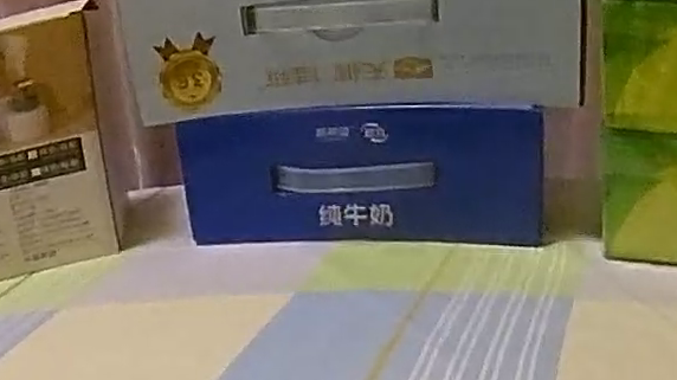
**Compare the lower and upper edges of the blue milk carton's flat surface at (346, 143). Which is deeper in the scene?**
the lower edge

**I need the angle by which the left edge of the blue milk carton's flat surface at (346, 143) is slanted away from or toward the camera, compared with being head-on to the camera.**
away from the camera by 16 degrees

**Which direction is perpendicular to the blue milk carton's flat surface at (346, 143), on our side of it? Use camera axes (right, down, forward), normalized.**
(-0.28, 0.20, -0.94)

